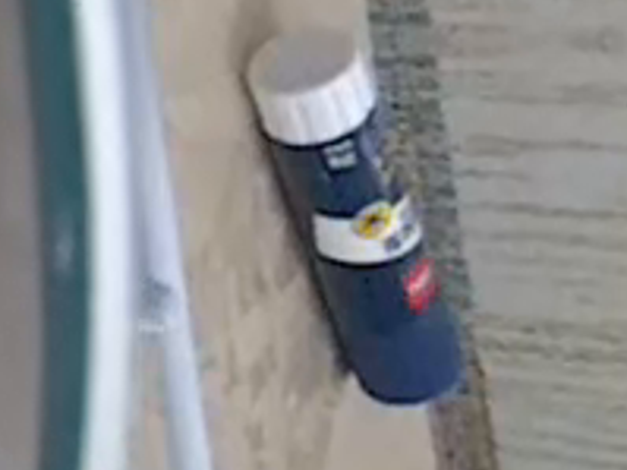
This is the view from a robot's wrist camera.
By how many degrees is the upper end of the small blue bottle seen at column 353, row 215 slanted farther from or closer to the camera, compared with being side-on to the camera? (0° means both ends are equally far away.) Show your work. Ends: upper column 288, row 32; lower column 420, row 405
Axis, lower to upper (right, down, forward): x=-0.25, y=-0.74, z=-0.63
Result: closer to the camera by 39°
